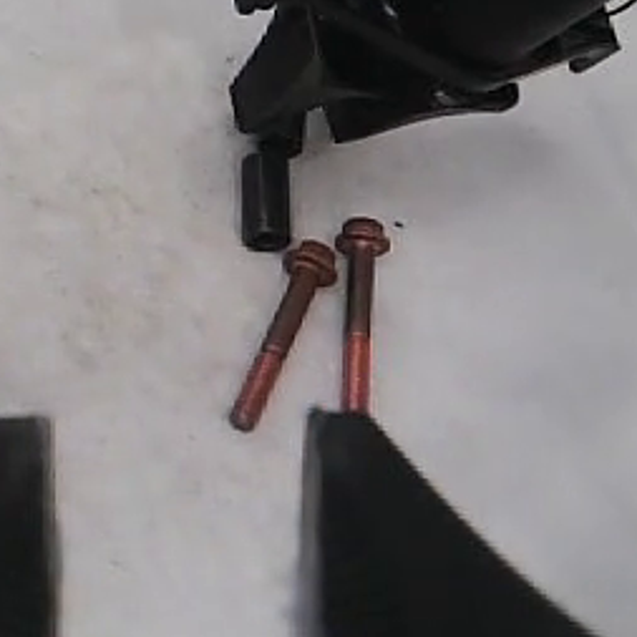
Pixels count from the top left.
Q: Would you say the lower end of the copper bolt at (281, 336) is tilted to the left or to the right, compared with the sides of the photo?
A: To the left
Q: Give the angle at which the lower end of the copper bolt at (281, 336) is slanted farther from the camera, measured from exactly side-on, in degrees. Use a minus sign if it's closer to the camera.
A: -30
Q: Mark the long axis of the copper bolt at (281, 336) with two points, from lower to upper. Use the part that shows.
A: (239, 430) and (323, 243)
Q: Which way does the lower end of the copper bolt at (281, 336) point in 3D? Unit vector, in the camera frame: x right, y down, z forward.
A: (-0.35, 0.78, -0.52)
